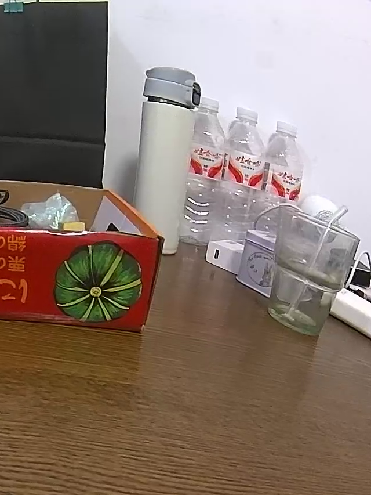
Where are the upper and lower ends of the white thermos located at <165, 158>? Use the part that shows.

<171, 66> and <153, 251>

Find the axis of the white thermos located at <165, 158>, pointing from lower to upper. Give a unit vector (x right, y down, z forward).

x=0.21, y=-0.95, z=-0.22

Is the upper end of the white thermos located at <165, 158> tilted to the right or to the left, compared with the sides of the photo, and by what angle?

5 degrees right

